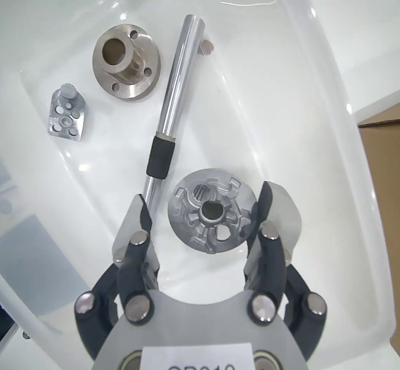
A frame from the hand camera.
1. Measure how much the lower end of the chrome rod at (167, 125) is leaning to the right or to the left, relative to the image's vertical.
Left by 14 degrees.
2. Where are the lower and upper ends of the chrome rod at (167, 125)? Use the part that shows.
(147, 216) and (195, 15)
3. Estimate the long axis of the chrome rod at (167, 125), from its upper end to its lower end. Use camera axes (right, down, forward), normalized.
(-0.27, 0.92, 0.28)
